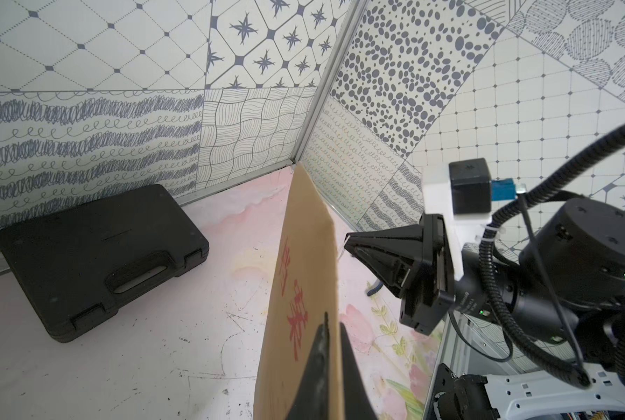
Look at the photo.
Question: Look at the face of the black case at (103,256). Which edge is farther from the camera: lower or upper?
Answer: upper

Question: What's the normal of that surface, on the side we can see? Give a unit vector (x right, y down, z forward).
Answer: [0.39, -0.64, -0.67]

